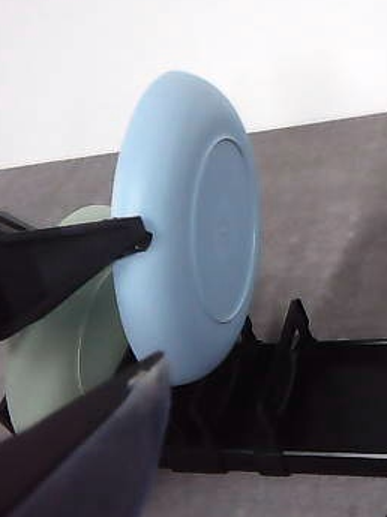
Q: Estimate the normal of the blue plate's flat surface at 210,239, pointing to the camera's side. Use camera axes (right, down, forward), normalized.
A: x=0.88, y=0.04, z=-0.48
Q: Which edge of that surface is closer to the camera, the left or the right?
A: The left edge
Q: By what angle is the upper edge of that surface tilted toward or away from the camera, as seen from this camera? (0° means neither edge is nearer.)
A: 4° toward the camera
